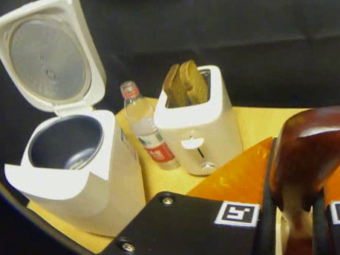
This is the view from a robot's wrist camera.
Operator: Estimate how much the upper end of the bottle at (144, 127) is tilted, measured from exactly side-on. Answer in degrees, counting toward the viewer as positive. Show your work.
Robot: Ends: upper (124, 82); lower (170, 170)
Axis, lower to upper (right, down, forward): (-0.32, -0.80, -0.50)
Result: 30
